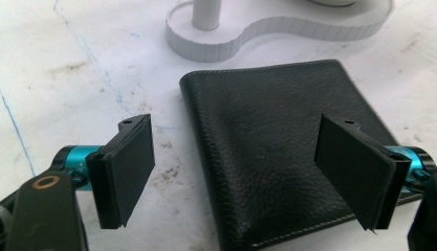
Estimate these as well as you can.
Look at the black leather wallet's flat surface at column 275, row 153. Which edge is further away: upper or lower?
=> upper
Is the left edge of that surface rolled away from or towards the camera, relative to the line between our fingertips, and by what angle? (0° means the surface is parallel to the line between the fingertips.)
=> 8° towards
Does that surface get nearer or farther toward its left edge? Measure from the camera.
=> nearer
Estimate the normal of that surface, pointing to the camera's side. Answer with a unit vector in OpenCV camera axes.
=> (0.15, -0.53, -0.84)
